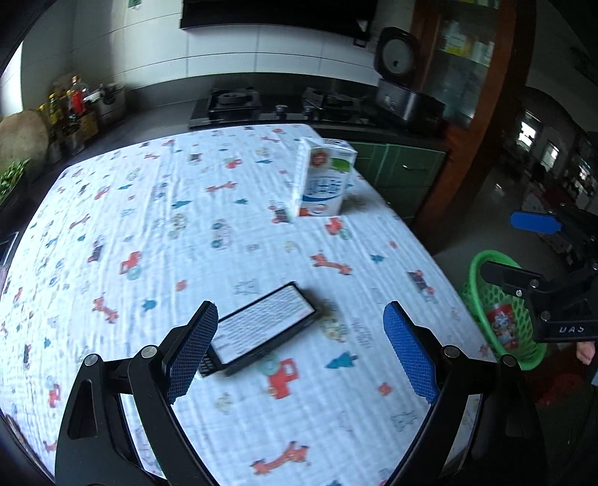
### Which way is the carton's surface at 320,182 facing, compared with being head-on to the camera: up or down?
Down

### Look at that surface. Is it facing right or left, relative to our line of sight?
Right

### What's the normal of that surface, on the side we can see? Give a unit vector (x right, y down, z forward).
x=0.23, y=0.70, z=-0.68

